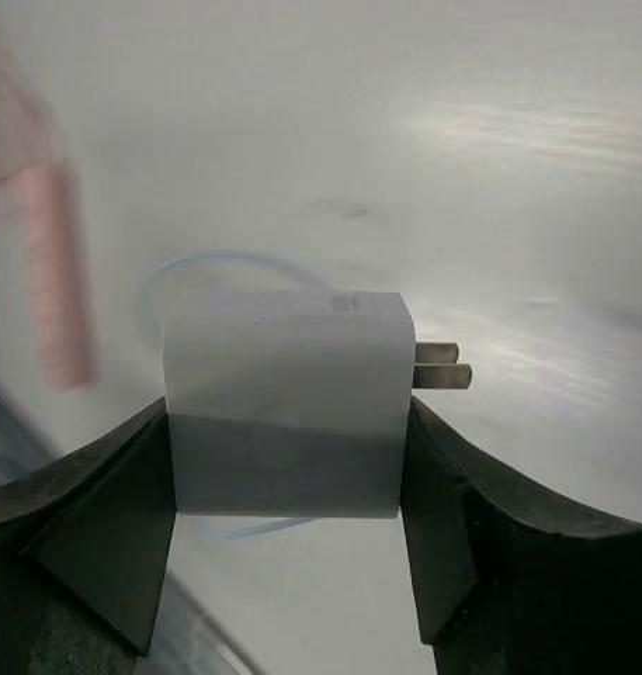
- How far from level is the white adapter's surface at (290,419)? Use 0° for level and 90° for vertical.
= 41°.
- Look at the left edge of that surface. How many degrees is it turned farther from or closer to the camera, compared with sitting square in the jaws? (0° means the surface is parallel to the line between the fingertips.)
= 0°.
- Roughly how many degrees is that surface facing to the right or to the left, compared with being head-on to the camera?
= Left by 3°.
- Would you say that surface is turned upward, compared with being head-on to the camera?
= No.
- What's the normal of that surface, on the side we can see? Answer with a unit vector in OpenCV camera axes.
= (0.00, 0.34, -0.94)
